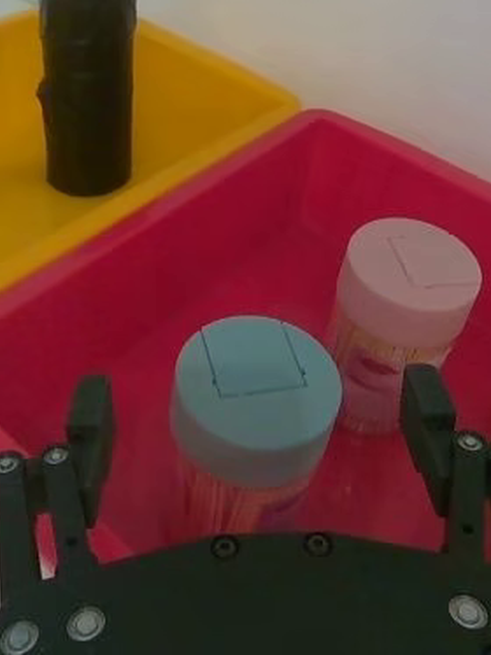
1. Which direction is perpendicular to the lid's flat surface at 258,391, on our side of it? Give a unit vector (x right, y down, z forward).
x=0.09, y=-0.62, z=-0.78
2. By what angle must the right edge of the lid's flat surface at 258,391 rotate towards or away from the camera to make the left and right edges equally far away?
turn it towards the camera by 8°
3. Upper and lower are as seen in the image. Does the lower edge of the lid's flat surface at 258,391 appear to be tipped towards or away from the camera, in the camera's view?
towards
